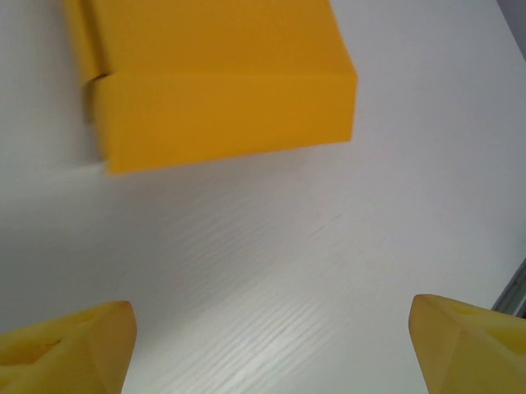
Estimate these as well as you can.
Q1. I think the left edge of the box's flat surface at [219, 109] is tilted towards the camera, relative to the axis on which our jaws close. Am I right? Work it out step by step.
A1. Normal (right, down, forward): (0.55, 0.35, -0.76)
Line between the fingertips: (1.00, 0.00, -0.01)
Result: Yes.

